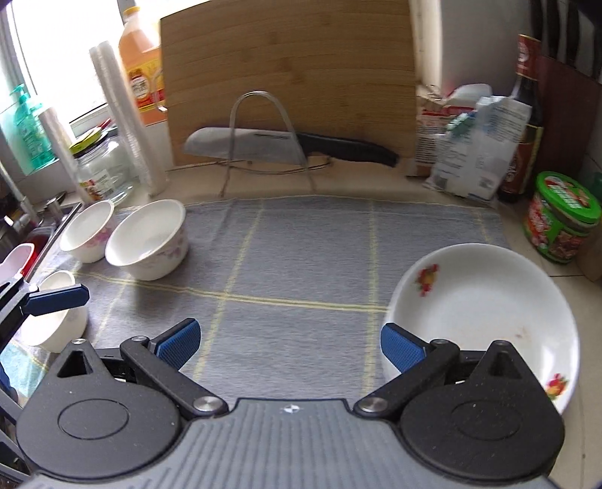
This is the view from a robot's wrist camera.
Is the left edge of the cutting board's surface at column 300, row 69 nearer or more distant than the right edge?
More distant
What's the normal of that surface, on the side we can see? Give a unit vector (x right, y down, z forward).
[-0.17, 0.45, -0.87]
